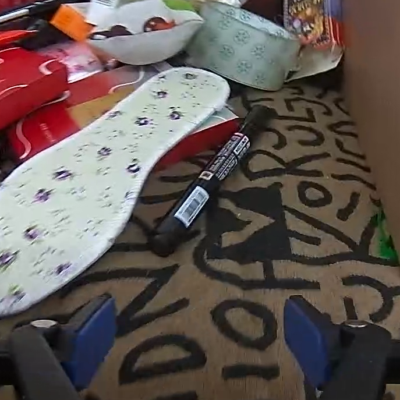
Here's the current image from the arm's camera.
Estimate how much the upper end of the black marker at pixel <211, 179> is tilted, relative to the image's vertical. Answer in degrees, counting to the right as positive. 37
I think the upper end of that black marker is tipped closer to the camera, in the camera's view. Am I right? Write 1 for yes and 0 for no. 0
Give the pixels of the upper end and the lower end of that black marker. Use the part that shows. <267, 106> and <156, 253>
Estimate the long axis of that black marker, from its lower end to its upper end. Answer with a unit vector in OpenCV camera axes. [0.44, -0.59, 0.67]
